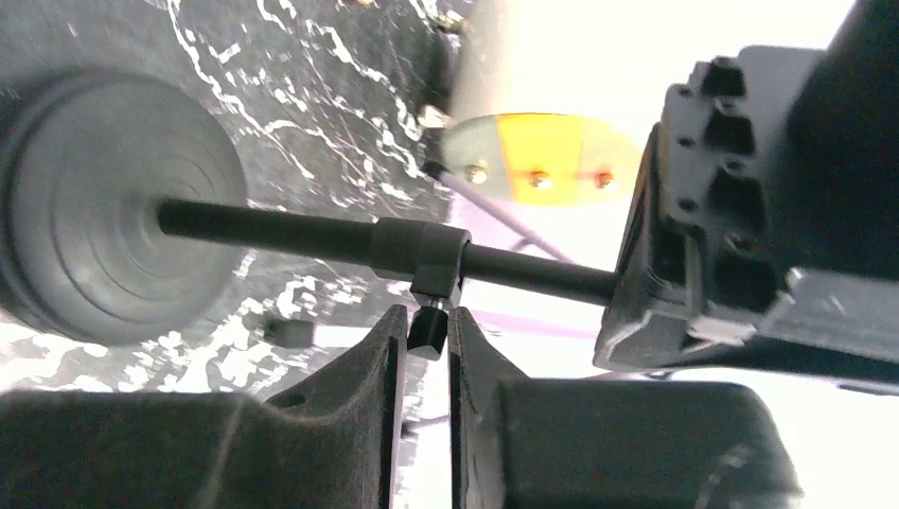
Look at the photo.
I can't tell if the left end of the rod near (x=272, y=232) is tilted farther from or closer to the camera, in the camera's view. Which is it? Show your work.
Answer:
Ends: left (x=157, y=214); right (x=372, y=247)
Axis, right to left (right, down, forward): [-0.96, -0.14, 0.24]
Result: Farther
